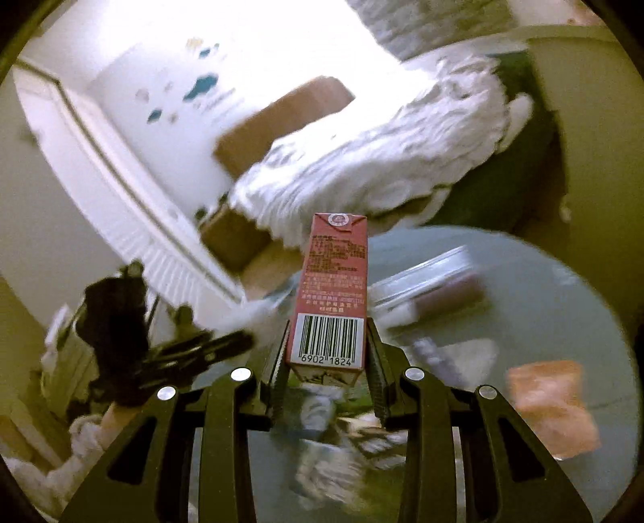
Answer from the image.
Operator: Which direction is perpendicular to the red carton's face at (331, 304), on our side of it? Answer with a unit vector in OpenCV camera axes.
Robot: x=-0.02, y=-0.59, z=-0.81
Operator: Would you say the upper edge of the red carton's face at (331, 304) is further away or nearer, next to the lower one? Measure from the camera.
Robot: Further away
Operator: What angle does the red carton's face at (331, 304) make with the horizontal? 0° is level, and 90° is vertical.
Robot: 36°
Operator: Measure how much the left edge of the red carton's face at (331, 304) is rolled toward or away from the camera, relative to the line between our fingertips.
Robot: 1° away from the camera
